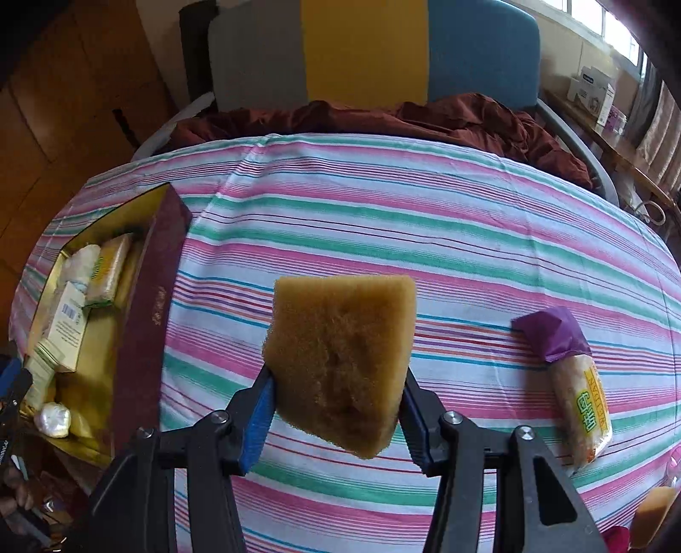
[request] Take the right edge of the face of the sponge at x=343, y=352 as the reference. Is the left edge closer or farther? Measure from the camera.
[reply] Farther
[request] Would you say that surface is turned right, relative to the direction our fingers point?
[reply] No
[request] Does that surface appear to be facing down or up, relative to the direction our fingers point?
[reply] Up
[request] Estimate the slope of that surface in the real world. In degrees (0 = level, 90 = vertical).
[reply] 31°
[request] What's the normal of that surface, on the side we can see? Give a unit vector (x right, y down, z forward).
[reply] [-0.42, -0.13, -0.90]
